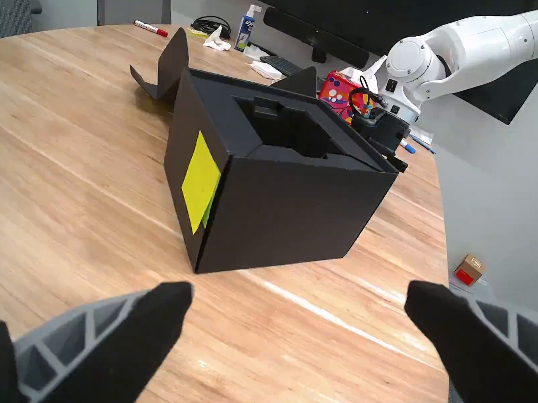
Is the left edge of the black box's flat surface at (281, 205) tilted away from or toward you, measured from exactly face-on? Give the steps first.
Normal (right, down, forward): x=0.36, y=0.64, z=-0.68
Result: Toward

